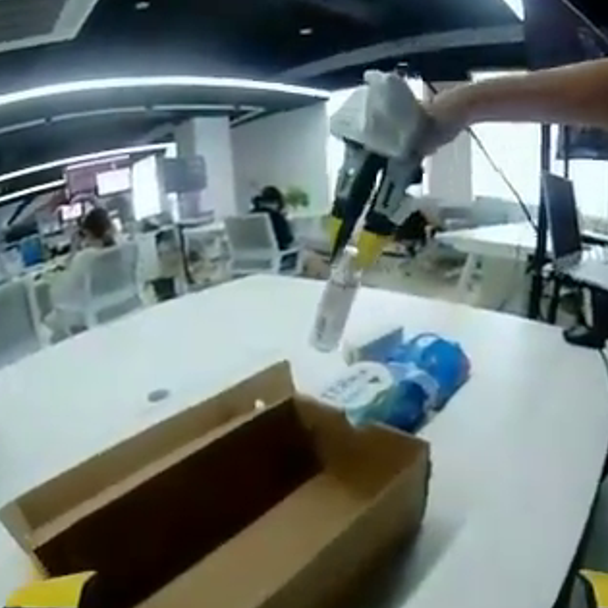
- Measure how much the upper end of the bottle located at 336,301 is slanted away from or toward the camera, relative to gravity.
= toward by 1 degree
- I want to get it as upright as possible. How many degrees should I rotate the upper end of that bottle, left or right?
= turn it left by 18 degrees
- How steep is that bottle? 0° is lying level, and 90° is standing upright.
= 72 degrees
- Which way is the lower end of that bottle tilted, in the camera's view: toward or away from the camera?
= away
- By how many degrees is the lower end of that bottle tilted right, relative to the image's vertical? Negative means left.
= -16
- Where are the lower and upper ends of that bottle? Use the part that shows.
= 322,351 and 351,252
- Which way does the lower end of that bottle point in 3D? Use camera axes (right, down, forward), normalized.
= x=-0.23, y=0.92, z=0.31
